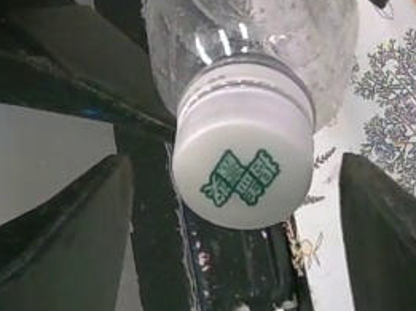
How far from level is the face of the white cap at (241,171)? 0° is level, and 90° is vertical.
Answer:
48°
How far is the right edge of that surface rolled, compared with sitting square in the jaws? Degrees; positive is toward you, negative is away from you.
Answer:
4
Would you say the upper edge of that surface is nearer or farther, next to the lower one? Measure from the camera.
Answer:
Nearer
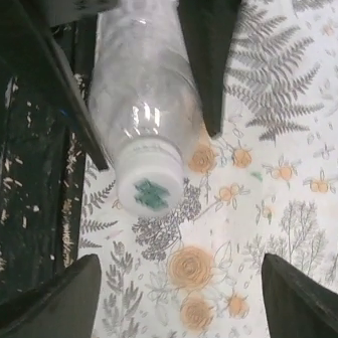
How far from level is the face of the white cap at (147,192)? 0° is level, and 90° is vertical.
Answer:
53°
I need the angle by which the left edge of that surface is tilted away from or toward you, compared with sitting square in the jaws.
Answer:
5° toward
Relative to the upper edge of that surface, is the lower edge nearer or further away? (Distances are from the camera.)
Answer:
Further away
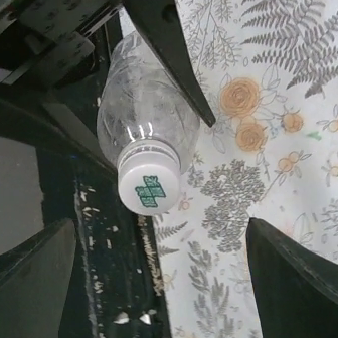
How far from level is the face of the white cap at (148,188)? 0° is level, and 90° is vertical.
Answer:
47°
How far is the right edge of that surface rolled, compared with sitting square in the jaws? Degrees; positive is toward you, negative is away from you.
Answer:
-2
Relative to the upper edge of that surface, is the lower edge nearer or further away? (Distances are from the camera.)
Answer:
Further away
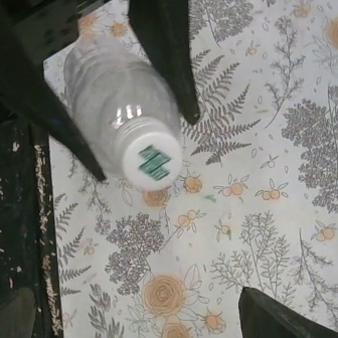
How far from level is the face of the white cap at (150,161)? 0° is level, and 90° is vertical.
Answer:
51°
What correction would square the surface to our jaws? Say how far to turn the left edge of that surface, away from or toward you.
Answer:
Turn it 10° away from me
